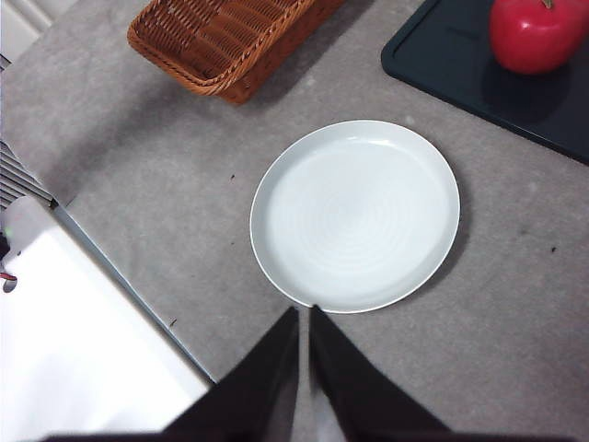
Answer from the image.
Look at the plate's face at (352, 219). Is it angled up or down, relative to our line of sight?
Up.
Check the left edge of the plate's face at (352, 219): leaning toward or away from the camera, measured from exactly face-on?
Away.
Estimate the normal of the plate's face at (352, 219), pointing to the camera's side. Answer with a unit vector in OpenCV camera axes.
x=-0.31, y=-0.39, z=-0.87
